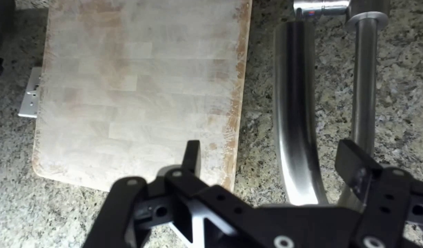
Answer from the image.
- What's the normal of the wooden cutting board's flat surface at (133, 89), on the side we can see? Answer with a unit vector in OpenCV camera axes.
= (-0.37, -0.05, -0.93)
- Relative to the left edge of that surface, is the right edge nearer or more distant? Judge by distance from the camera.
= Nearer
